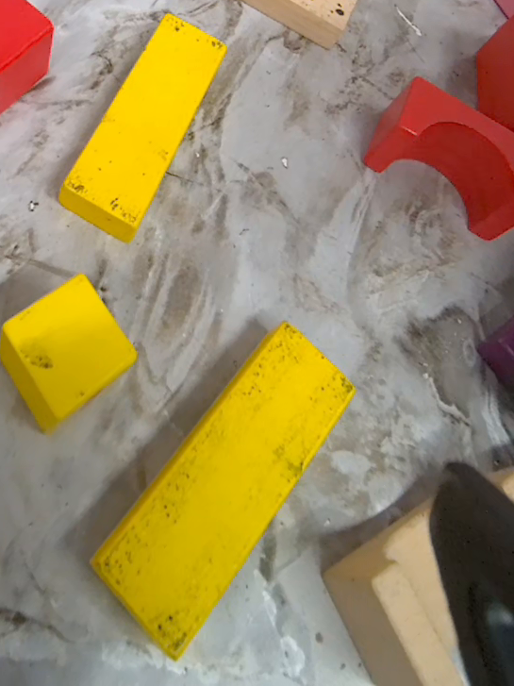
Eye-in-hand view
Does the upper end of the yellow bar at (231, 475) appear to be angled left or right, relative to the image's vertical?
right
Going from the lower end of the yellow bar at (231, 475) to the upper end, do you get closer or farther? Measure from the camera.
farther
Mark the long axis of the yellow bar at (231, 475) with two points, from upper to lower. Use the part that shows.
(318, 347) and (134, 619)
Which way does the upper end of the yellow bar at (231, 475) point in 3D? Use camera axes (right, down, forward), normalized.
x=0.57, y=-0.70, z=0.42
